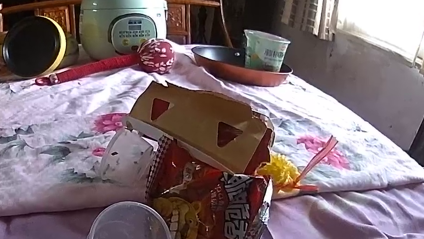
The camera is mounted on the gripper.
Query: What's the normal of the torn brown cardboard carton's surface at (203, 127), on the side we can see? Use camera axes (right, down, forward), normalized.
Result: (-0.14, -0.56, -0.82)
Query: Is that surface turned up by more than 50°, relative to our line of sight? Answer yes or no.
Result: No.
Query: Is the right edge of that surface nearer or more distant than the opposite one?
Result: Nearer.
